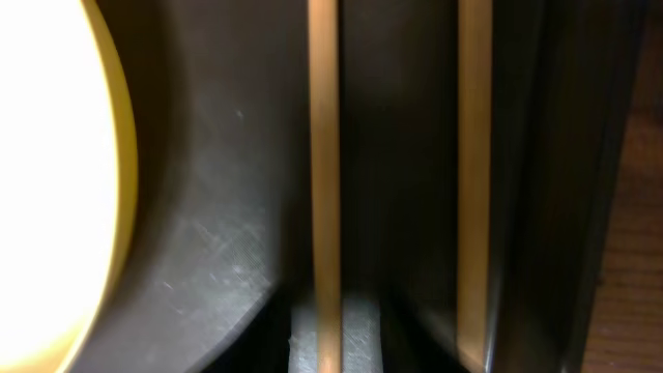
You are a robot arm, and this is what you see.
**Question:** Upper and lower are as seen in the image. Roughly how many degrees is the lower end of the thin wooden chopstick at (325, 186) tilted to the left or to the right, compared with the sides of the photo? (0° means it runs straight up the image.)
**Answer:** right by 1°

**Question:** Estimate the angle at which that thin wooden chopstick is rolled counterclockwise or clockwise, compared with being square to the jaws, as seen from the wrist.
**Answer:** CCW by 2°

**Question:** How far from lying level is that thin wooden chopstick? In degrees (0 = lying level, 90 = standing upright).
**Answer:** 0°

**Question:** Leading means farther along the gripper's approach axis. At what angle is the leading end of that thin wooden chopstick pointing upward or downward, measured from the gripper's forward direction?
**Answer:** up by 74°

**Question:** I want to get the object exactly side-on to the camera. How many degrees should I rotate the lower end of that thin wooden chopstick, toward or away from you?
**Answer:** turn it toward me by 11°

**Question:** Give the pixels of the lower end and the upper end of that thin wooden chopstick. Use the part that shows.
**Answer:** (329, 372) and (321, 0)

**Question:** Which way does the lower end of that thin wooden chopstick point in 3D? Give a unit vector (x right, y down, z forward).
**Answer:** (0.02, 0.99, 0.15)

